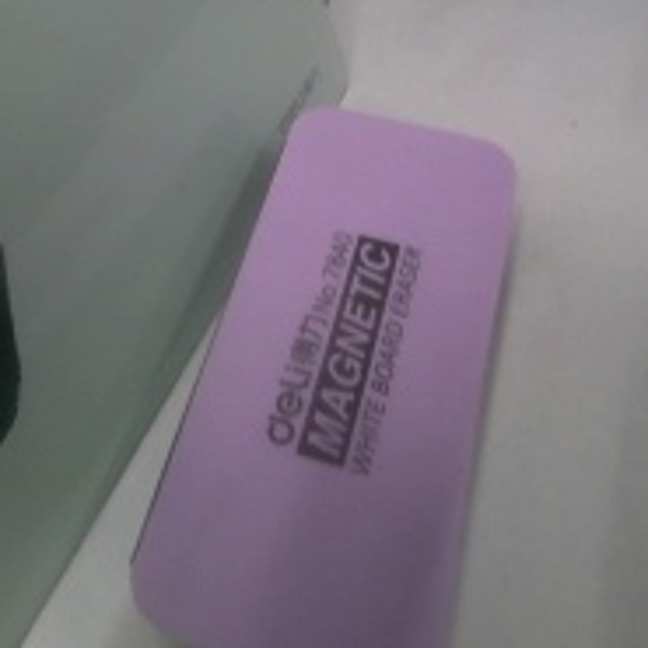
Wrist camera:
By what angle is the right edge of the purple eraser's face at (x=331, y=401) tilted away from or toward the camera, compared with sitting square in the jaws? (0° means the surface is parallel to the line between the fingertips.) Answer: 0°
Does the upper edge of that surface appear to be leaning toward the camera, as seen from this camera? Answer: nope
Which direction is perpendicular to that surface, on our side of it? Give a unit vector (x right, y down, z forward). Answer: [0.07, -0.40, -0.91]
